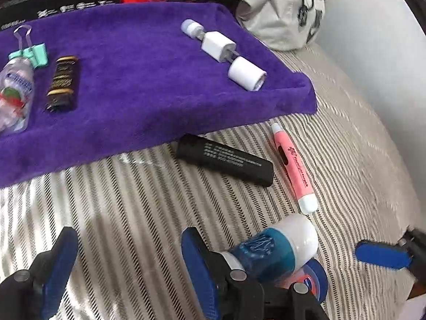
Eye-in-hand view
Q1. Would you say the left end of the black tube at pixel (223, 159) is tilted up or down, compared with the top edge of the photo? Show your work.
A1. Ends: left (171, 142); right (274, 176)
Result: up

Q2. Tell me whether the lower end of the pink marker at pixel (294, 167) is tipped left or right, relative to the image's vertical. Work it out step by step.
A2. Ends: lower (310, 214); upper (274, 123)
Result: right

